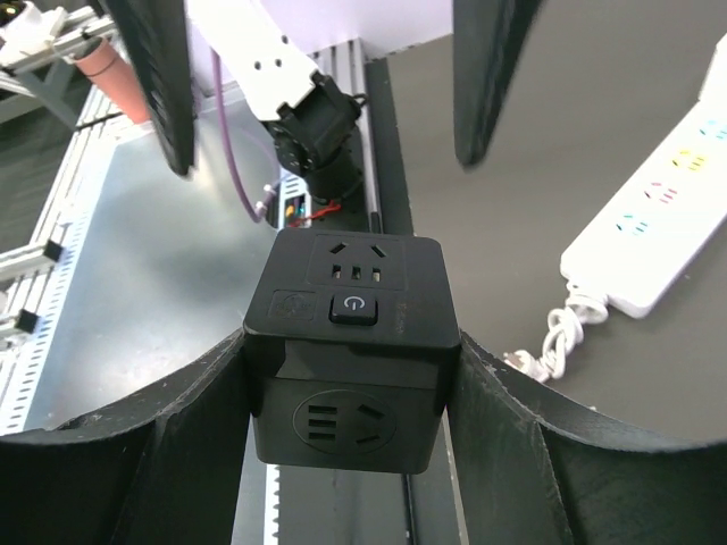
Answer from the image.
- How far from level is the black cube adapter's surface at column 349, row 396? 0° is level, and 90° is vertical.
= 64°.
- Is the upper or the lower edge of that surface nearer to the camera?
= Upper.
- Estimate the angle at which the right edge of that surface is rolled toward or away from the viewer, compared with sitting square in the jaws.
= 2° toward.
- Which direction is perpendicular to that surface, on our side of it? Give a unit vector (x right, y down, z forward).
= (-0.03, 0.54, -0.84)
